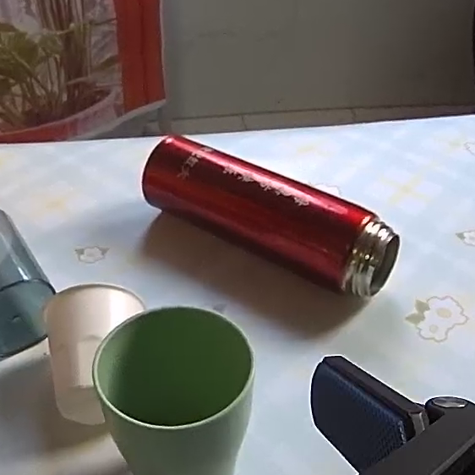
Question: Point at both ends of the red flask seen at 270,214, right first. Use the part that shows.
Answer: 392,268 and 147,162

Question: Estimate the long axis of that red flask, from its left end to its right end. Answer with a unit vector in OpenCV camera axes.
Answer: [0.80, 0.38, -0.47]

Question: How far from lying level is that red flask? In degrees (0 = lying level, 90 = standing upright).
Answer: 0 degrees

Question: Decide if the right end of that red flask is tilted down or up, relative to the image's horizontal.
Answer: down

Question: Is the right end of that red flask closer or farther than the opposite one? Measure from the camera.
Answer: closer

